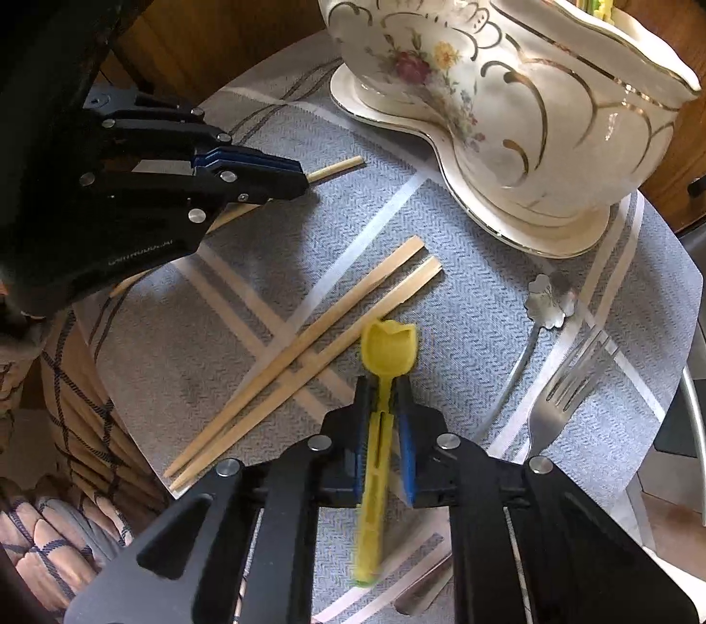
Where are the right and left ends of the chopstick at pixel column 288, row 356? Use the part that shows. column 420, row 238 and column 164, row 477
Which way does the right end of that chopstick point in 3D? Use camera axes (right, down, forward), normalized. [0.74, -0.67, 0.03]
